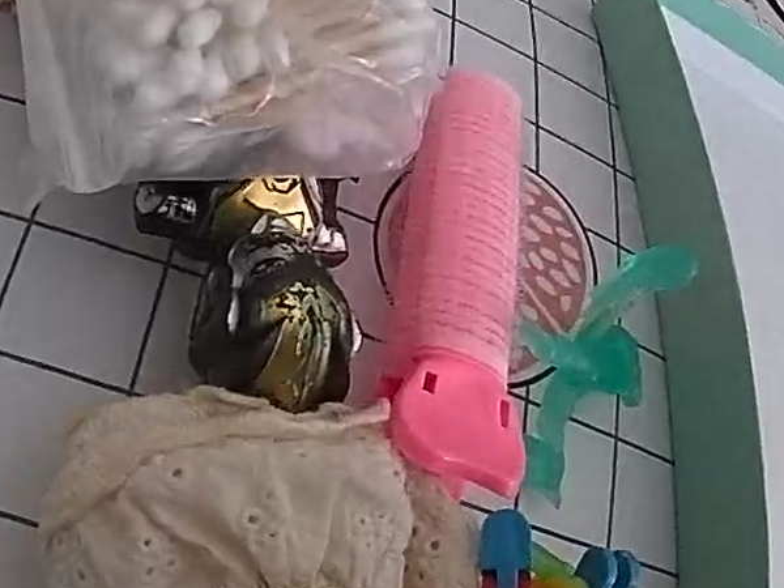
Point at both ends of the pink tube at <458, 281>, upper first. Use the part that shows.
<470, 70> and <433, 493>
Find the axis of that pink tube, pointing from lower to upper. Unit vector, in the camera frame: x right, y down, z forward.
(0.13, -0.82, 0.56)
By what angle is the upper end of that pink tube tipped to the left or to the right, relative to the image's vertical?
Right by 5°
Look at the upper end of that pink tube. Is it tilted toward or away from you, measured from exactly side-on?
Away
